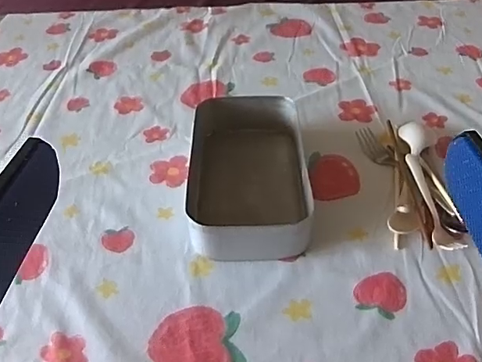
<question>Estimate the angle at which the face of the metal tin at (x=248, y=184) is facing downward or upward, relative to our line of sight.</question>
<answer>Up by 44°</answer>
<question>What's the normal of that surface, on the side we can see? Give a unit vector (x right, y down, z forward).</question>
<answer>(-0.02, -0.70, -0.71)</answer>
